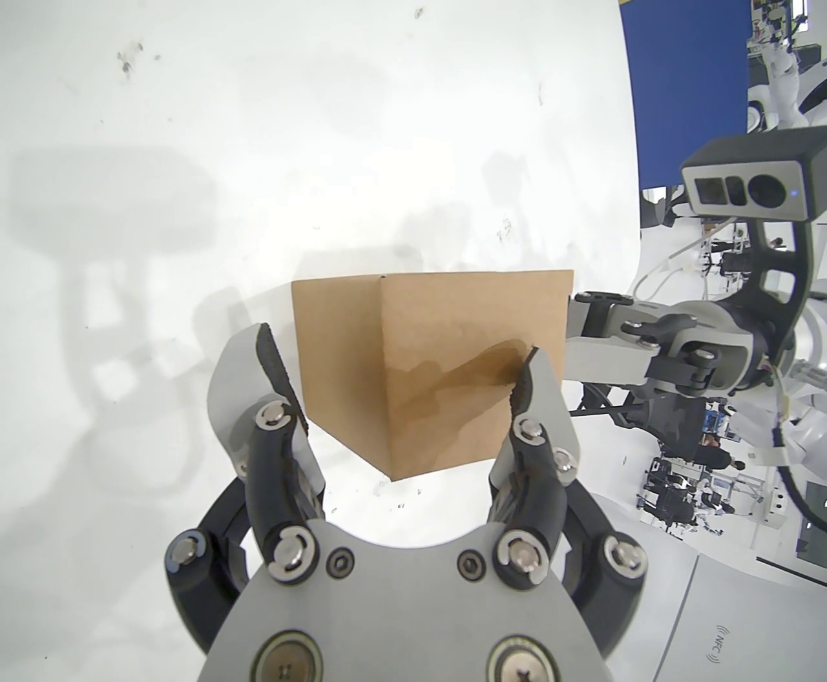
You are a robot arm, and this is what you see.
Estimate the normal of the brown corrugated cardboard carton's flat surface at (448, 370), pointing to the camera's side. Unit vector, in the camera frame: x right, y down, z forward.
(0.44, 0.18, -0.88)
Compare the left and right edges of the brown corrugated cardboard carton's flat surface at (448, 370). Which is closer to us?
The left edge
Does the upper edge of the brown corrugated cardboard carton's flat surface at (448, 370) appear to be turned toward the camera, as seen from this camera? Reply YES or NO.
YES
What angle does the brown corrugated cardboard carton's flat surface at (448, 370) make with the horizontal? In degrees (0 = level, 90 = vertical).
16 degrees
